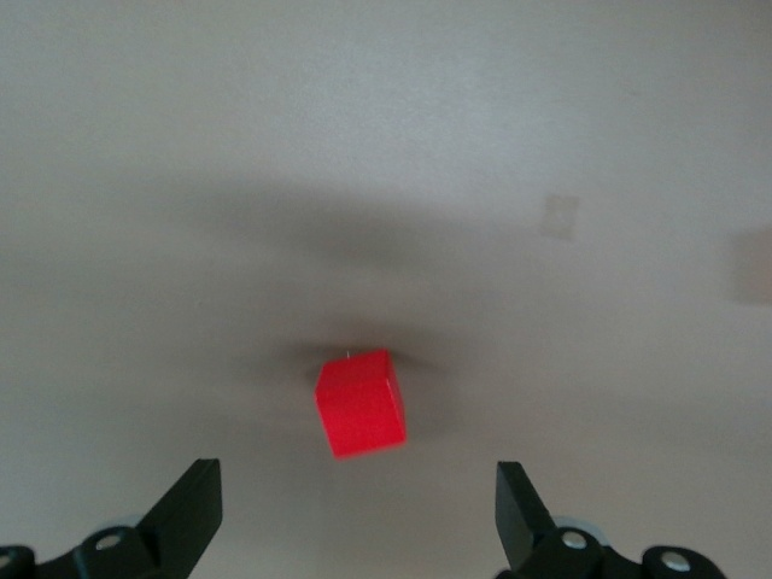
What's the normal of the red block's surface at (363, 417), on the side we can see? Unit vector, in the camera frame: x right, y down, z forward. x=-0.02, y=0.22, z=-0.97
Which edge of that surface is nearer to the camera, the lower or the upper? upper
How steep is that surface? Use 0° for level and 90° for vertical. 3 degrees
